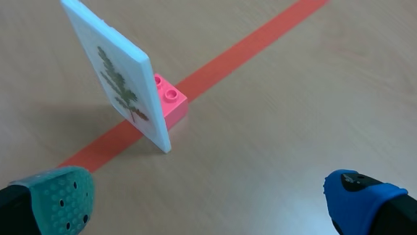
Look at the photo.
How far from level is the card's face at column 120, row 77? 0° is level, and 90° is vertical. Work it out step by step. Normal (right, down, forward): x=-0.66, y=0.62, z=-0.42
Up: x=0.02, y=-0.51, z=-0.86
Result: 88°
